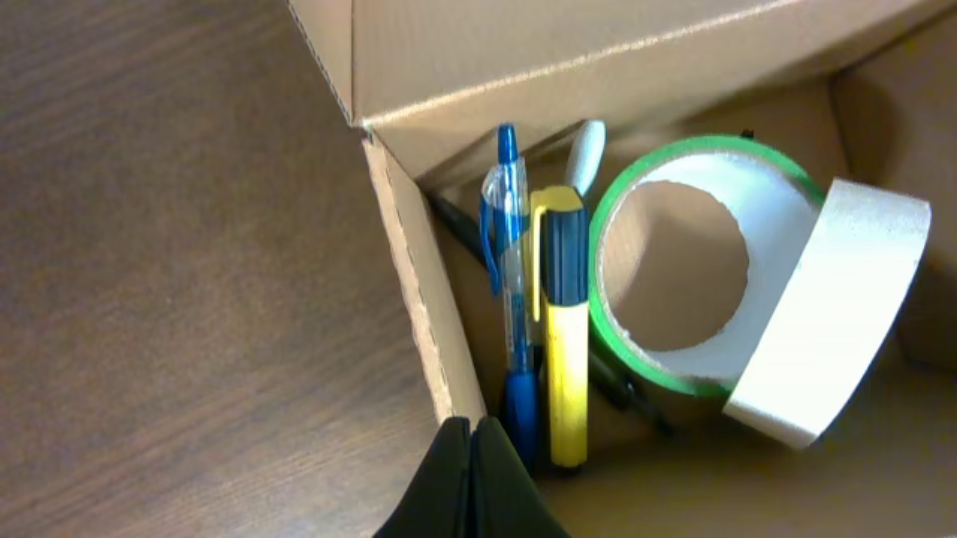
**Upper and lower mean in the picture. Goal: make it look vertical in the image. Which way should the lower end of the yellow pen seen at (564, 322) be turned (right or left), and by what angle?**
Turn it 2 degrees left.

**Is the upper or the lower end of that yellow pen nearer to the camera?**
Upper.

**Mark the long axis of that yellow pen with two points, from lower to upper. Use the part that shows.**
(570, 466) and (558, 185)

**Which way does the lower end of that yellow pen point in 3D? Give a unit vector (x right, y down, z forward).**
[0.11, 0.89, 0.43]

